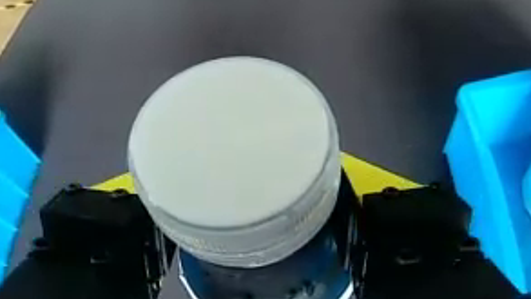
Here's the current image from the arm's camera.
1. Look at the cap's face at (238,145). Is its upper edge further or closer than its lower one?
Further
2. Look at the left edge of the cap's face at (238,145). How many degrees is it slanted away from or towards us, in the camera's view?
Away from us by 5 deg
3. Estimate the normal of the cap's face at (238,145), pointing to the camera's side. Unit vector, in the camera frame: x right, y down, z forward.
[-0.01, -0.39, -0.92]
